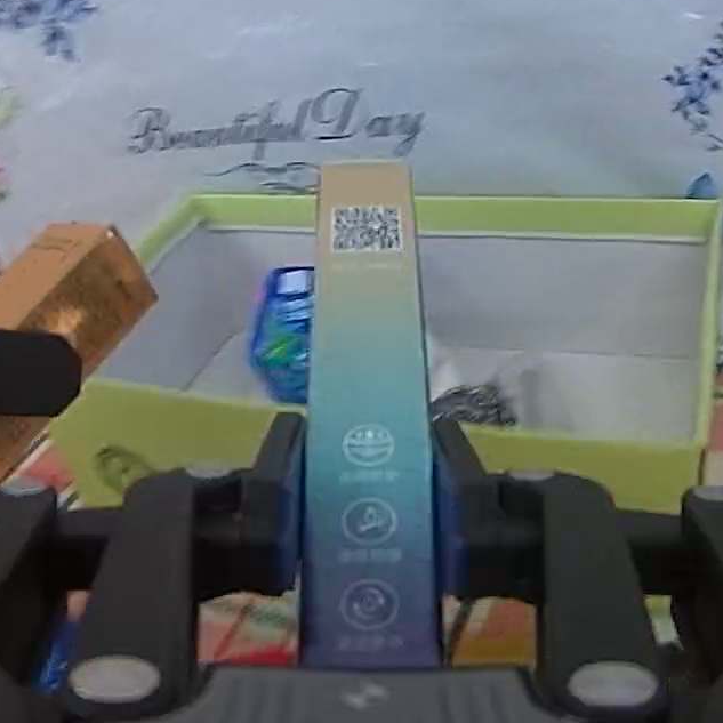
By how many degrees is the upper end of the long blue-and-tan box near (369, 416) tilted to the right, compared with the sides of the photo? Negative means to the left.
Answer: 0
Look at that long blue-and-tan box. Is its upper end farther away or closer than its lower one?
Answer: Farther away
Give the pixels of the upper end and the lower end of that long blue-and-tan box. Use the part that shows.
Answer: (367, 161) and (370, 669)
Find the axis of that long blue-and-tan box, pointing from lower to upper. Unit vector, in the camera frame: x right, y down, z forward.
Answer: [0.00, -0.75, 0.66]
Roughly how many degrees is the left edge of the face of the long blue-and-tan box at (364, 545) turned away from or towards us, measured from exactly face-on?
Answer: 3 degrees away from us
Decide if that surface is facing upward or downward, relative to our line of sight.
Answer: Upward
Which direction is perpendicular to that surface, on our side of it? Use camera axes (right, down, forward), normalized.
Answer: [-0.05, -0.62, -0.78]
